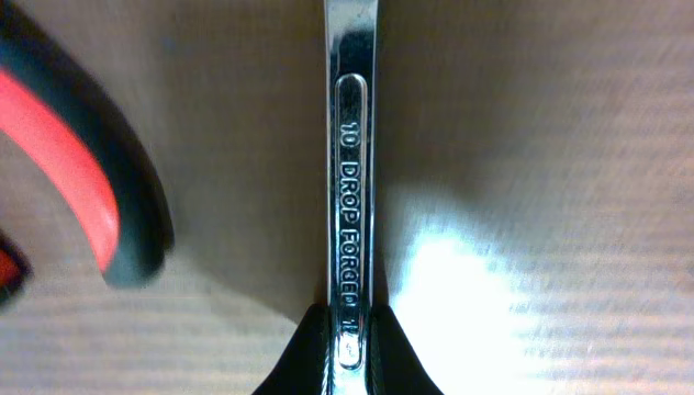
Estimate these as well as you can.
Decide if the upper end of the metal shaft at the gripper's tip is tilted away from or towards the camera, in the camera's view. Towards the camera.
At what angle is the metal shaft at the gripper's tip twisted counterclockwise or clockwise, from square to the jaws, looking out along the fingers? 1° counterclockwise.
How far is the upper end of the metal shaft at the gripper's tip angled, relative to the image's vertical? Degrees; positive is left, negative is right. 0
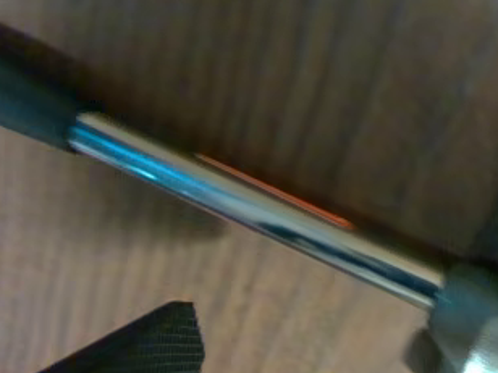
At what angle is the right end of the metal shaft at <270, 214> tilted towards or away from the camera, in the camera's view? 18° towards the camera.
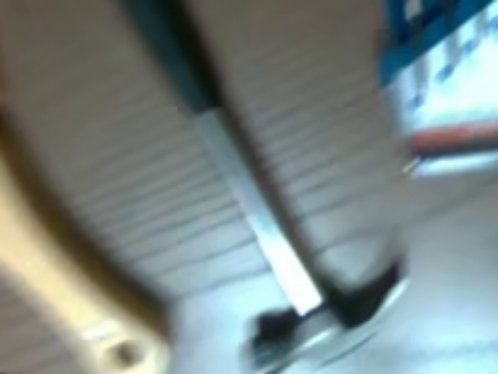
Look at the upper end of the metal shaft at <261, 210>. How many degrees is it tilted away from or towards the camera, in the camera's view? 16° towards the camera.
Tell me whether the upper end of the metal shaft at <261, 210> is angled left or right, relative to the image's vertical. Left.
